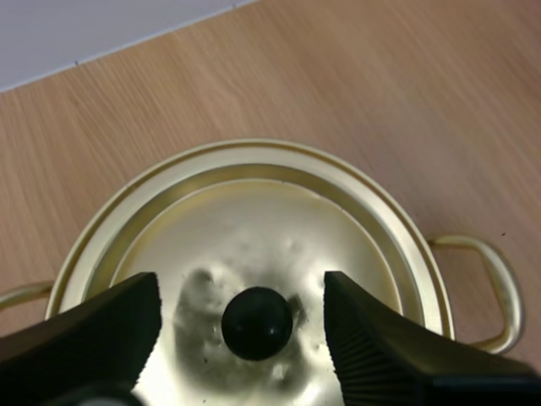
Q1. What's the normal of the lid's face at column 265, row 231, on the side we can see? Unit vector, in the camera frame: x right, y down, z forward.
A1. x=0.04, y=-0.38, z=-0.92

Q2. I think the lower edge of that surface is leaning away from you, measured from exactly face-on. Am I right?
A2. no

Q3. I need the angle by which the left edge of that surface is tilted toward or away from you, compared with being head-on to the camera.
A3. toward by 1°

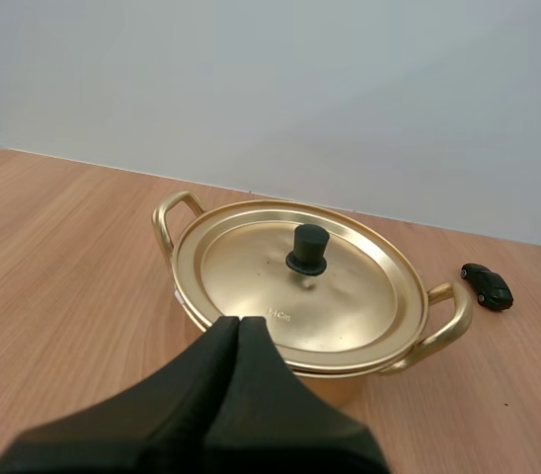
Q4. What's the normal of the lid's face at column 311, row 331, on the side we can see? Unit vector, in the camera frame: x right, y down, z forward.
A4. x=0.16, y=-0.82, z=-0.55

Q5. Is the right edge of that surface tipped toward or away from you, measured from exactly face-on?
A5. away

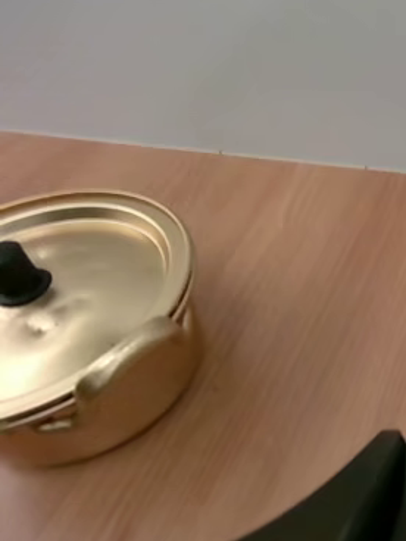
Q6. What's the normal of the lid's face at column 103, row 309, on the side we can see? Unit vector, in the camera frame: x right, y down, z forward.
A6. x=-0.25, y=-0.72, z=-0.64

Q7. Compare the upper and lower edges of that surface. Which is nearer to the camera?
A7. lower

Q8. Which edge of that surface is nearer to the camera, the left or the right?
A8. right

